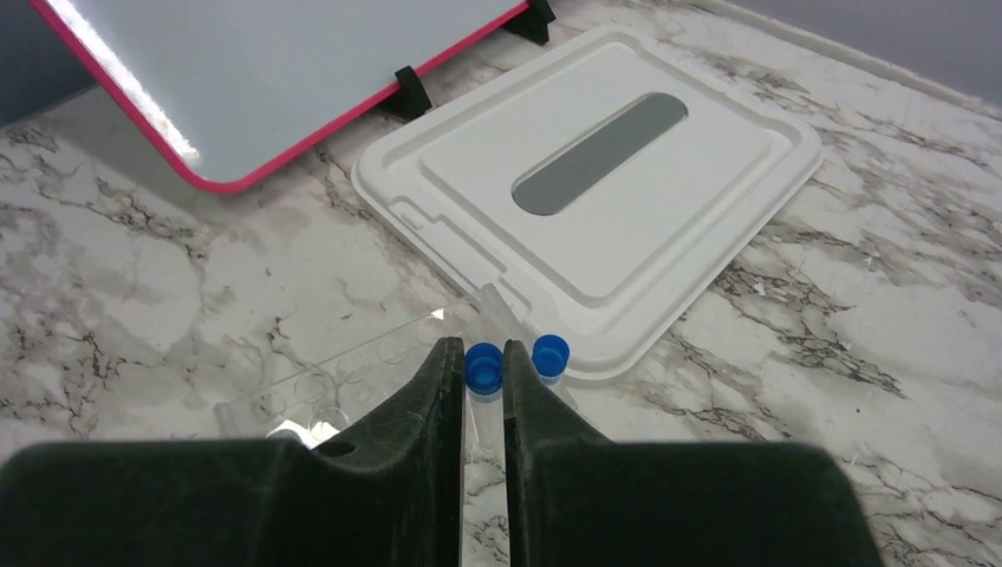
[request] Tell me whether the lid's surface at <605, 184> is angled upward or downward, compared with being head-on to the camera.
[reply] Up.
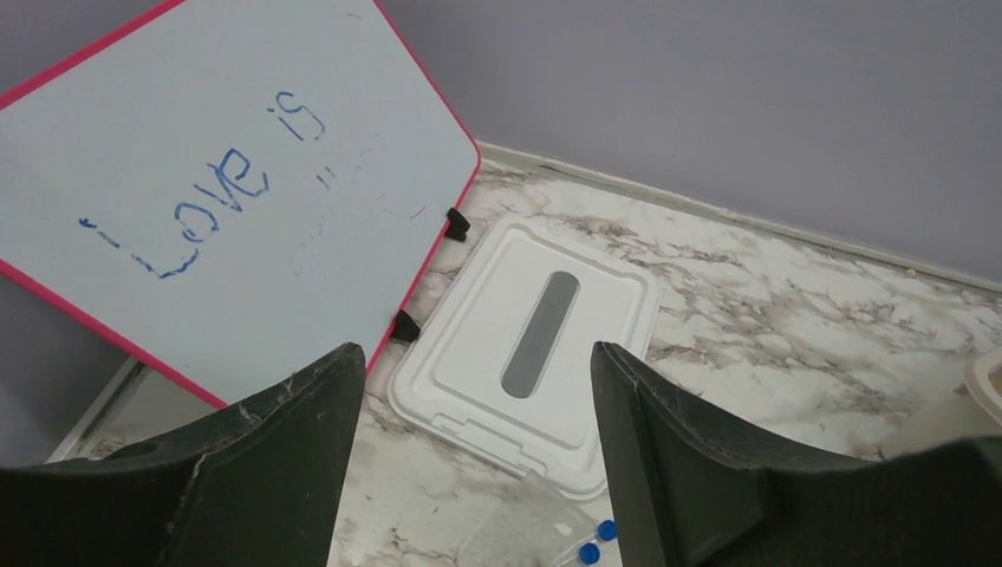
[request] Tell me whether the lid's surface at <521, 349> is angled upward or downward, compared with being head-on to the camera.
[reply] Up.
